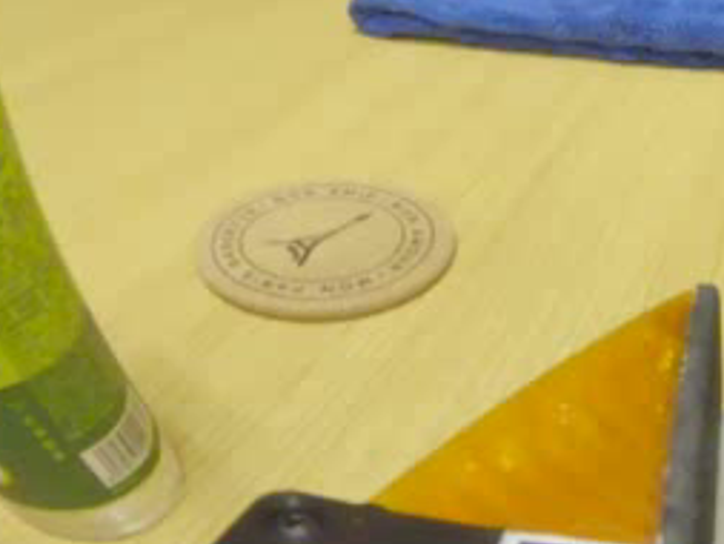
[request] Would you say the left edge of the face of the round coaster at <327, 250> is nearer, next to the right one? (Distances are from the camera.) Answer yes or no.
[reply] no
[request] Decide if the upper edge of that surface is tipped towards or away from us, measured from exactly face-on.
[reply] away
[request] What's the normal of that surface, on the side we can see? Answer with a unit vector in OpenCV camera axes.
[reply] [-0.15, -0.79, -0.59]
